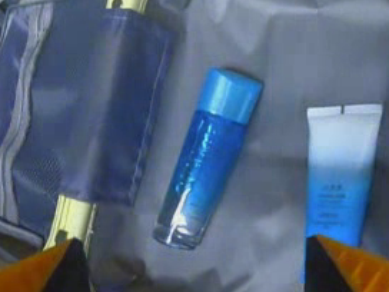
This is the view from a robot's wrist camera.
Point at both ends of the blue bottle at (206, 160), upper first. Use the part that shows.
(237, 71) and (173, 248)

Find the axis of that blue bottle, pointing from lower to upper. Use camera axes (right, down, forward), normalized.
(0.30, -0.95, -0.04)

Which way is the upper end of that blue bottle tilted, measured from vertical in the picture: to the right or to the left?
right

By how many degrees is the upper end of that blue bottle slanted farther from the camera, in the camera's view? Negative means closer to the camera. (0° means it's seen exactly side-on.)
-4

